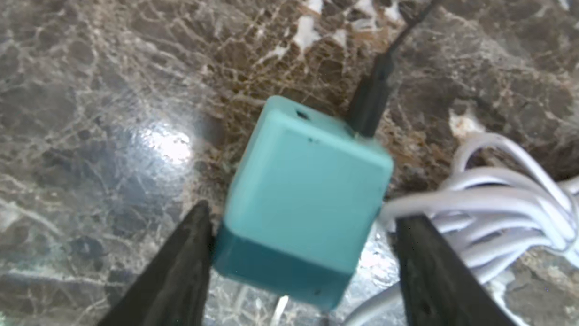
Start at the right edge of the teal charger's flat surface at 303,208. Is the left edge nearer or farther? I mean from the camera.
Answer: Nearer
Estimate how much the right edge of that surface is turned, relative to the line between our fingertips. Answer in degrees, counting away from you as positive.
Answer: 7
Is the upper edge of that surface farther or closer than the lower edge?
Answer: Closer
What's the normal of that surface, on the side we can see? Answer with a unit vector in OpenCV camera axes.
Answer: [0.10, 0.36, -0.93]
